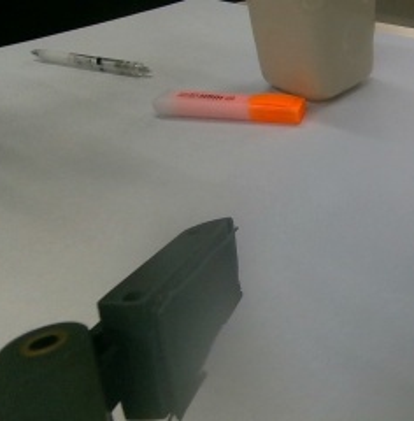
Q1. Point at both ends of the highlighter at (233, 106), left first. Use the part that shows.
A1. (153, 102) and (304, 109)

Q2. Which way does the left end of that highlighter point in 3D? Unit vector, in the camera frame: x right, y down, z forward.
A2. x=-0.88, y=-0.08, z=0.47

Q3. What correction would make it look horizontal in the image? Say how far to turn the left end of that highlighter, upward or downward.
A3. Turn it down by 3 degrees

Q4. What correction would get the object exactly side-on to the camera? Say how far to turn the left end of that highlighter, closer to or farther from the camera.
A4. Turn it closer to the camera by 26 degrees

